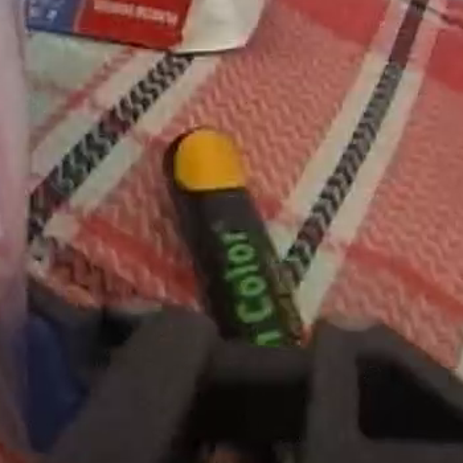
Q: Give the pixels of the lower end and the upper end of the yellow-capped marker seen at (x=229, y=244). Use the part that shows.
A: (x=265, y=357) and (x=190, y=131)
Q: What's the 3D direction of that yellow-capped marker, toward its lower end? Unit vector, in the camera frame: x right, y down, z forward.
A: (0.27, 0.71, -0.65)
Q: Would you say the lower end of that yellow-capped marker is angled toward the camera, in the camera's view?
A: yes
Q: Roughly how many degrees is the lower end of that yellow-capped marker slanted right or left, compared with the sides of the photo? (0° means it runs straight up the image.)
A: right by 18 degrees
